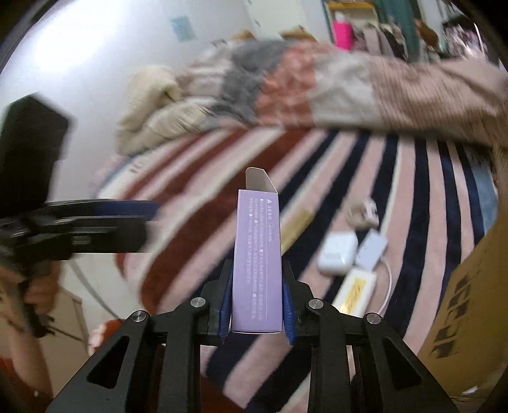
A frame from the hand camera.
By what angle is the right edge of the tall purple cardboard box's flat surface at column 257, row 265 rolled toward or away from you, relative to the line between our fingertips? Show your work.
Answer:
Normal (right, down, forward): [0.08, -0.53, -0.84]
Line between the fingertips: [1.00, 0.00, 0.01]
Result: 4 deg away from me
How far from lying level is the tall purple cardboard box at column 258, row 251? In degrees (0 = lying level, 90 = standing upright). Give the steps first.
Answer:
Ends: upper column 258, row 167; lower column 257, row 333
Axis, lower to upper (right, down, forward): [0.02, -0.84, 0.54]
Up: [-0.24, -0.68, -0.70]
Result: 11 deg
